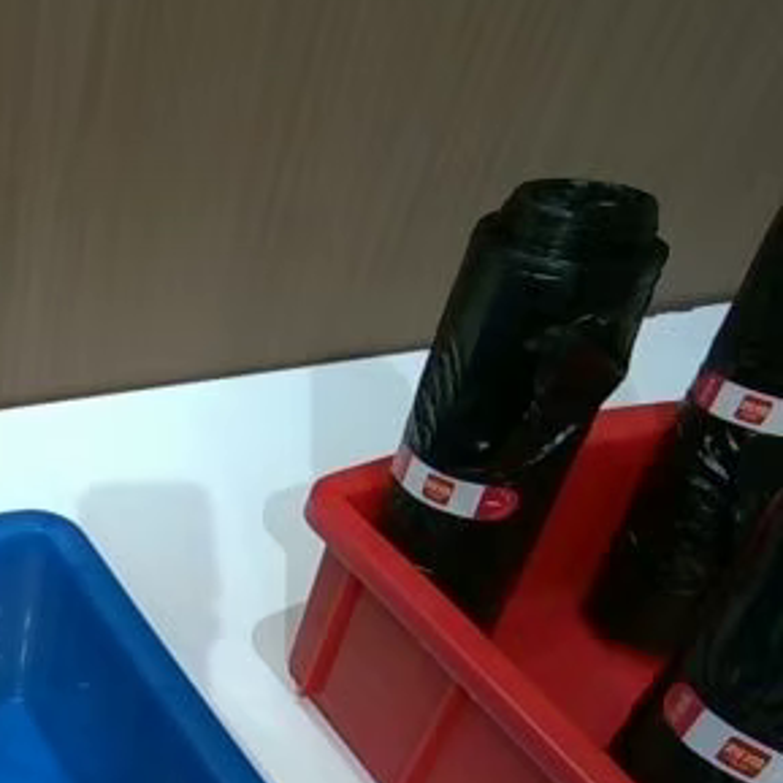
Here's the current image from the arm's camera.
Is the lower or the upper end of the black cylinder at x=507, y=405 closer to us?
Upper
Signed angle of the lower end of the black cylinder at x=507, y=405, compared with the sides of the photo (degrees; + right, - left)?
-23
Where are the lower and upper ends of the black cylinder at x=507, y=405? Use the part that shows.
x=423, y=603 and x=601, y=182
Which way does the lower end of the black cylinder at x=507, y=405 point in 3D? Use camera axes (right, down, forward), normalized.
[-0.25, 0.86, 0.44]
